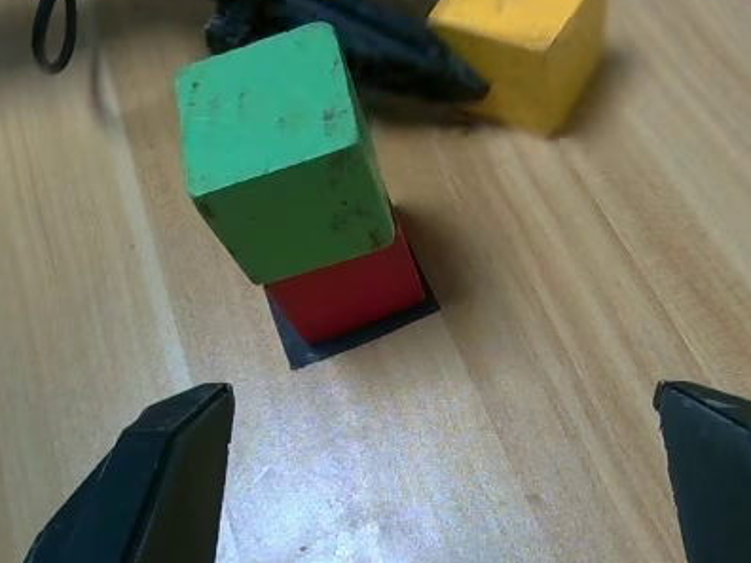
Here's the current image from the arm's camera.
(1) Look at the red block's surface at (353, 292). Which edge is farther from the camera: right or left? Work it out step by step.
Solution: Normal (right, down, forward): x=0.31, y=0.76, z=-0.57
Result: right
